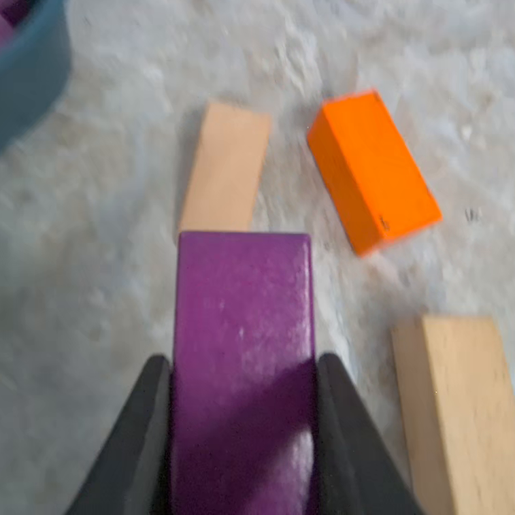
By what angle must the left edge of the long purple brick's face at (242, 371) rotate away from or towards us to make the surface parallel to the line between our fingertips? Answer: Turn it away from us by 4°
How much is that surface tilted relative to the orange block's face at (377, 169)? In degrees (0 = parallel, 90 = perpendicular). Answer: 8°
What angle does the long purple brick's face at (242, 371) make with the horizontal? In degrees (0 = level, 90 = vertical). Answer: 9°
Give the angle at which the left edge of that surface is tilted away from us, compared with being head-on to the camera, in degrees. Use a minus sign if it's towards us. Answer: -4
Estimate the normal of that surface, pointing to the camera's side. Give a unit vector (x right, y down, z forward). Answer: (0.09, -0.07, -0.99)
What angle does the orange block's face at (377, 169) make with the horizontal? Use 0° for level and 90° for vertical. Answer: 1°
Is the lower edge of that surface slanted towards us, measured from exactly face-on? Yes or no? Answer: Yes
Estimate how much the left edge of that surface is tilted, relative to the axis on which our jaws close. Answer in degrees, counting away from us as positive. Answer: -7
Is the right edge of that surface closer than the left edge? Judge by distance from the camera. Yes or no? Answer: No
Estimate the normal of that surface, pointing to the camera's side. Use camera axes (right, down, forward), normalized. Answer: (0.14, -0.21, -0.97)
